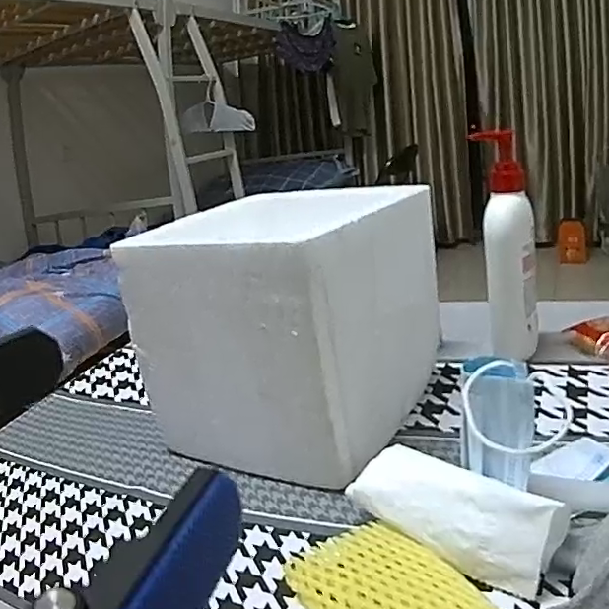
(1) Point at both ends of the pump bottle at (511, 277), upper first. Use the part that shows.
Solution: (507, 194) and (514, 361)
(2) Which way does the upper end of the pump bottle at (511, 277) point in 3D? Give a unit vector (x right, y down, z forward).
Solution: [-0.14, -0.95, -0.29]
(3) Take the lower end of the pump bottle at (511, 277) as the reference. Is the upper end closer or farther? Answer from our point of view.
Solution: Closer
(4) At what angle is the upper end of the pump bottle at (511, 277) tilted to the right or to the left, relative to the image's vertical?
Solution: 2 degrees left
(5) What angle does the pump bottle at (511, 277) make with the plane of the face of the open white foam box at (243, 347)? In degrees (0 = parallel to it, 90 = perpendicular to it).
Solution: 0 degrees
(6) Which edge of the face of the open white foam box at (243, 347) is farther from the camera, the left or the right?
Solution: Left
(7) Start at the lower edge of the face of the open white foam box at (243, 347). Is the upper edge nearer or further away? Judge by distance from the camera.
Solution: Nearer
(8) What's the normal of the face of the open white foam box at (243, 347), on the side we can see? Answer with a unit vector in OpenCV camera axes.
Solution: [-0.53, 0.33, -0.78]
